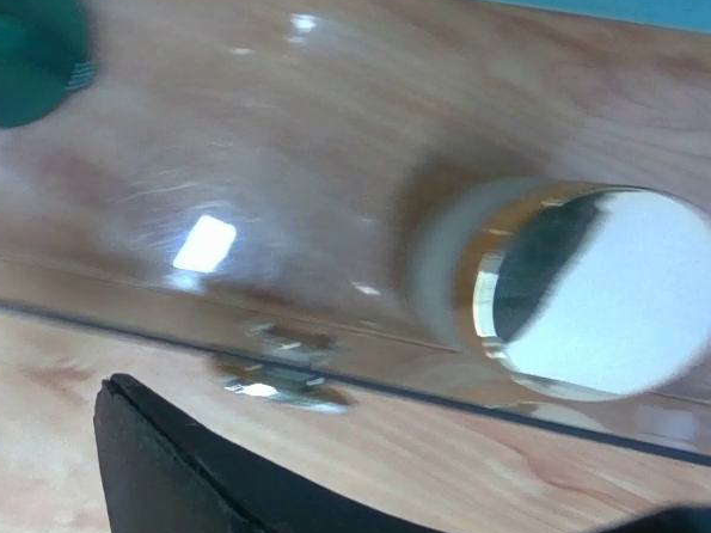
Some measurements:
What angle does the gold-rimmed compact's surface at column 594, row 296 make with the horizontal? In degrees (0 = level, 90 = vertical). 1°
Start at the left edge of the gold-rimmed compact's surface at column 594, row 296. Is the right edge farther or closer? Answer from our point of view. Farther
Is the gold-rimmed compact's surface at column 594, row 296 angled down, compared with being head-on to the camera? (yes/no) Yes
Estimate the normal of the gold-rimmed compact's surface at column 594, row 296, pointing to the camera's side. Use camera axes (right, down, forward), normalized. x=0.32, y=0.13, z=-0.94
